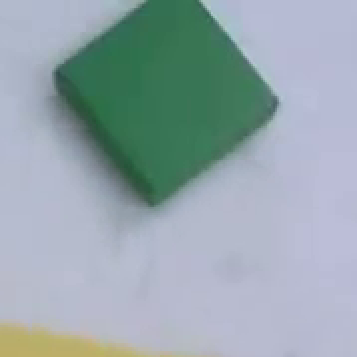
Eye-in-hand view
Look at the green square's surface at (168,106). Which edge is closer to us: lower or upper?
the lower edge
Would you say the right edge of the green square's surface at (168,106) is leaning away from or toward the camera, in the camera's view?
away from the camera
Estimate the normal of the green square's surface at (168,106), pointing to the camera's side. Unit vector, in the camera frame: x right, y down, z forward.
[0.15, -0.25, -0.96]
